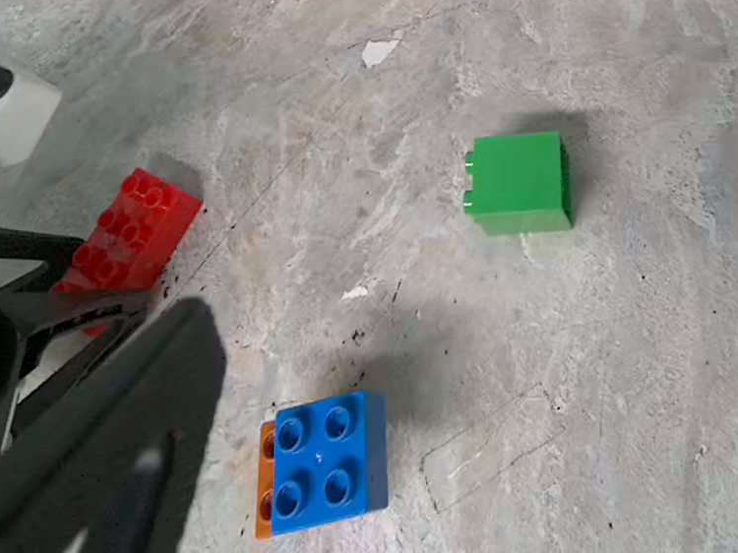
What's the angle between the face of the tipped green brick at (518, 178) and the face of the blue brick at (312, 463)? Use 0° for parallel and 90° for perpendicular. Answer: 9°
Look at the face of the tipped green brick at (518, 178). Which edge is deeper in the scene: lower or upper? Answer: the upper edge
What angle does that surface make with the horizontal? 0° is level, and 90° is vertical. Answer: 0°
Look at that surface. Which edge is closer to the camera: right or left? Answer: the right edge
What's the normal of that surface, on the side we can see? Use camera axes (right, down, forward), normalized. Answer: [-0.37, -0.20, -0.91]
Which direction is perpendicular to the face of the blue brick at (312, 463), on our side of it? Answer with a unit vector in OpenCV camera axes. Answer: [-0.31, -0.06, -0.95]
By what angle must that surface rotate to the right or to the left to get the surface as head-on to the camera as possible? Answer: turn it to the right by 22°
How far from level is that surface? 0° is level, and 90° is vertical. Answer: 9°
